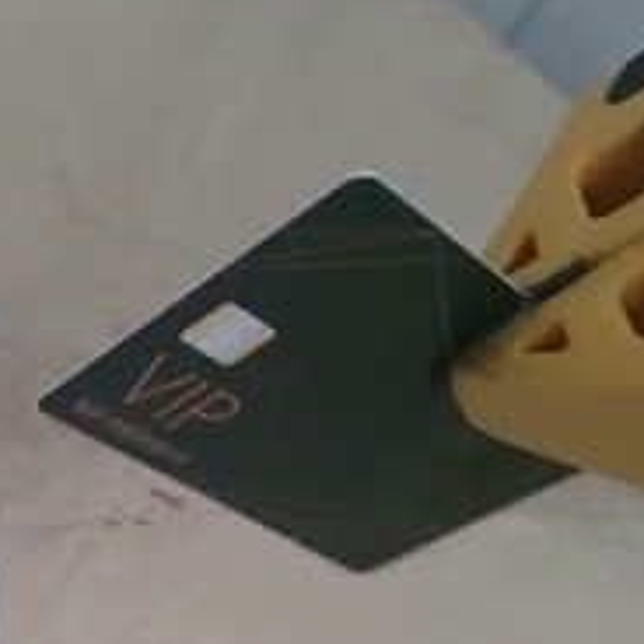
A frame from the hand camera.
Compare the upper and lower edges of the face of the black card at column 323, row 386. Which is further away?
The lower edge
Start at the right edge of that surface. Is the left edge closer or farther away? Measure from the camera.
Closer
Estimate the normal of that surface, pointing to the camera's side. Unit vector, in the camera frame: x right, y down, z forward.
[0.27, 0.69, -0.67]
